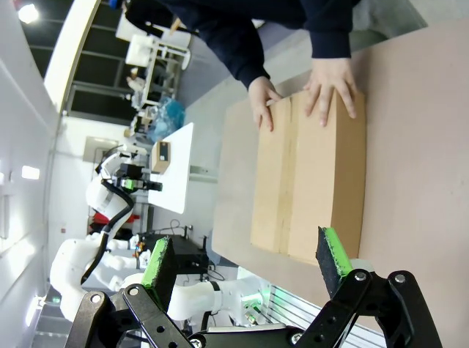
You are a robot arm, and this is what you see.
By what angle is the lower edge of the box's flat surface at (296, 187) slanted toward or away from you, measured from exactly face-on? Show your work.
Normal (right, down, forward): x=-0.86, y=-0.14, z=-0.49
Result: 9° toward
